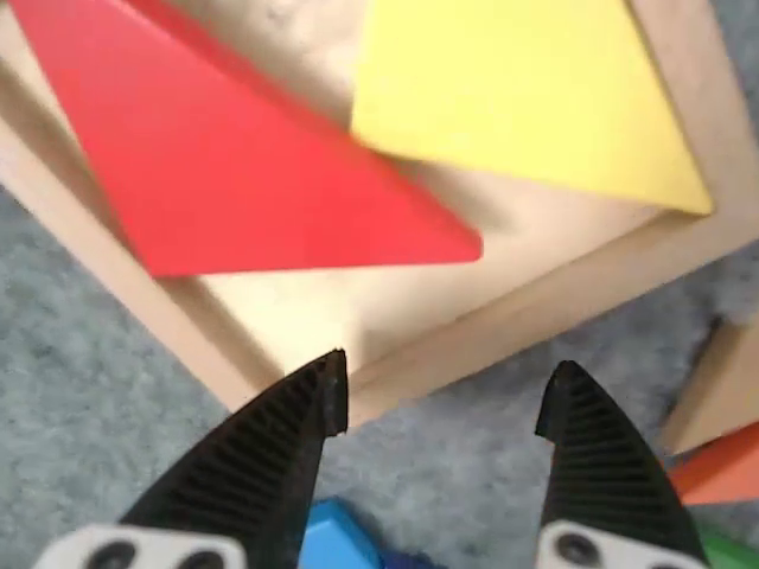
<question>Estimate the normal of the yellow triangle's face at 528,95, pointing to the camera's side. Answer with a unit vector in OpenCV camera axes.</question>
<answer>[-0.04, 0.46, -0.89]</answer>
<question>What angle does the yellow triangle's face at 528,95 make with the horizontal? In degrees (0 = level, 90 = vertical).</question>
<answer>3 degrees</answer>
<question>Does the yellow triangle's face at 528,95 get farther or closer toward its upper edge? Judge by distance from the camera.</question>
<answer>closer</answer>
